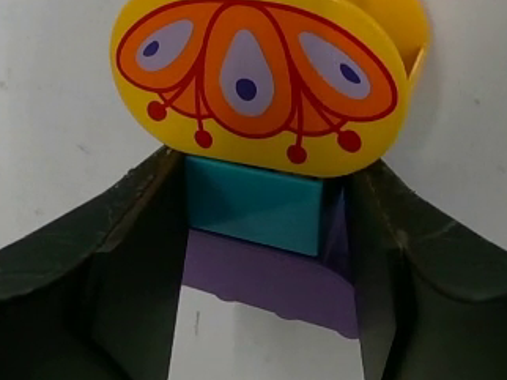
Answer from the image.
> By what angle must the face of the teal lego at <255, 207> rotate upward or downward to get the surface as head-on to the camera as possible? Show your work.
Normal (right, down, forward): (-0.35, 0.54, -0.77)
Result: Turn it 37° upward.
